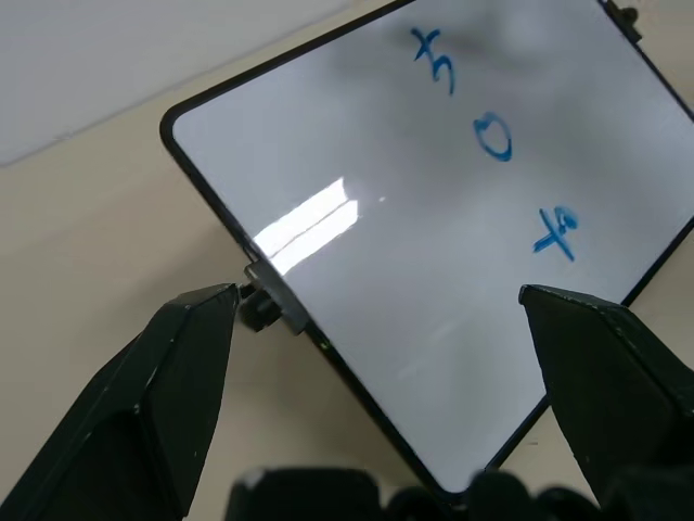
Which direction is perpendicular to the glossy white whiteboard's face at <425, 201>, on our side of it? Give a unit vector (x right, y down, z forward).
x=0.32, y=-0.25, z=-0.91

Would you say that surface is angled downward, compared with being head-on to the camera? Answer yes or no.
no

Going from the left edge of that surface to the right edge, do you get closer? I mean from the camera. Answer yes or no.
no

